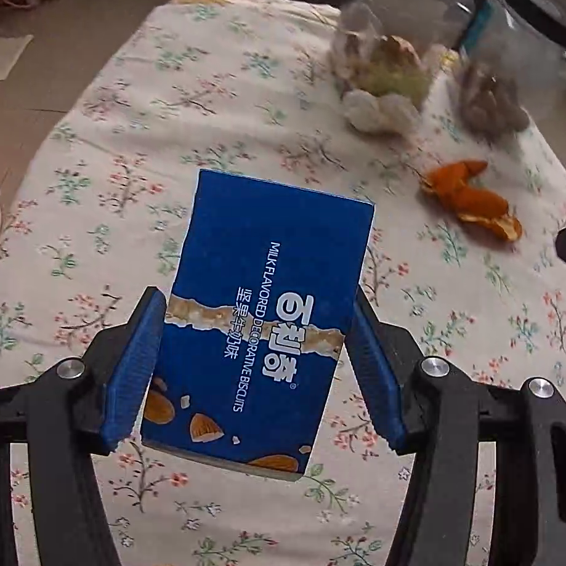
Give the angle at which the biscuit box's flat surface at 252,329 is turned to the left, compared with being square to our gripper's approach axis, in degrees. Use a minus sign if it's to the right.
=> 4
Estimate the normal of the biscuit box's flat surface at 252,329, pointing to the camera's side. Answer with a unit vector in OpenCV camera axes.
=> (0.02, 0.01, -1.00)
